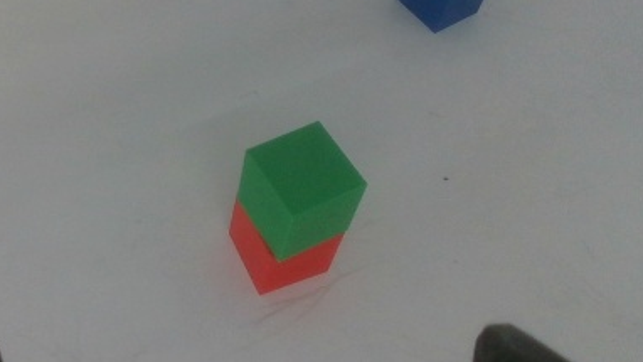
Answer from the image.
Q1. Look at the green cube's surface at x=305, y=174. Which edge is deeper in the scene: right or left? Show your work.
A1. Normal (right, down, forward): (0.16, -0.52, -0.84)
Result: The right edge.

